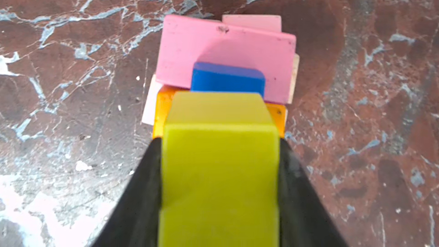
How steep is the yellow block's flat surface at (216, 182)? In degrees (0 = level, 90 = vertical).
3 degrees
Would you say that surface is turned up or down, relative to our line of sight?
down
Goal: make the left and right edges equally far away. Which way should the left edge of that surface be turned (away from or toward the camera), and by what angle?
turn it 3 degrees away from the camera
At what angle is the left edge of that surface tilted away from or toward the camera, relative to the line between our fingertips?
2 degrees toward
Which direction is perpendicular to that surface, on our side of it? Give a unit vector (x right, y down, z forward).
(0.05, 0.37, -0.93)
